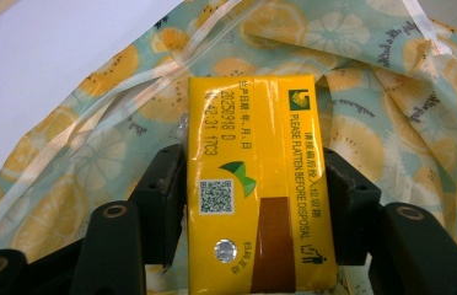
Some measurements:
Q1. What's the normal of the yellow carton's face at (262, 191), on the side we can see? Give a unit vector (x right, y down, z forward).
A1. x=0.03, y=-0.25, z=-0.97

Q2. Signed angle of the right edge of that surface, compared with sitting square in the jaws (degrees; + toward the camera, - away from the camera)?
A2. 0

